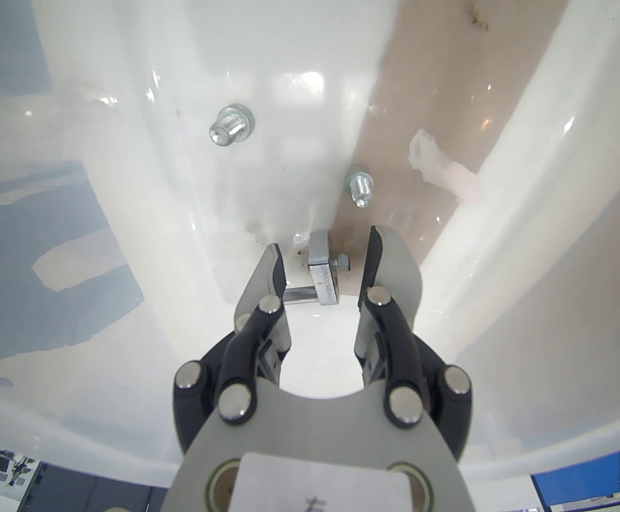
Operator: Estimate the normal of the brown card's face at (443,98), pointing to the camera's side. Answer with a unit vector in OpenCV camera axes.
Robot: [0.02, 0.68, -0.73]
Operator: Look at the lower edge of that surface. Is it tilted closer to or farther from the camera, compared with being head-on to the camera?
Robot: Farther from the camera.
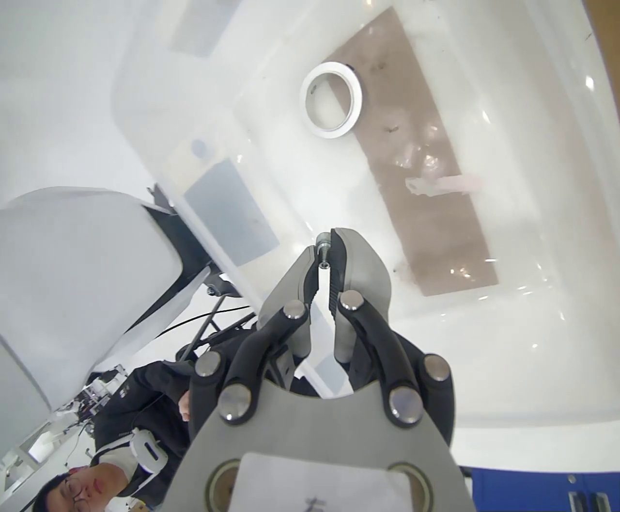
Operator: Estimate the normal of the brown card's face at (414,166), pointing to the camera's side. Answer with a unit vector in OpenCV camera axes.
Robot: [-0.41, 0.47, -0.78]
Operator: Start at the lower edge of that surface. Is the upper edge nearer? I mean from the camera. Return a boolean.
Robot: True
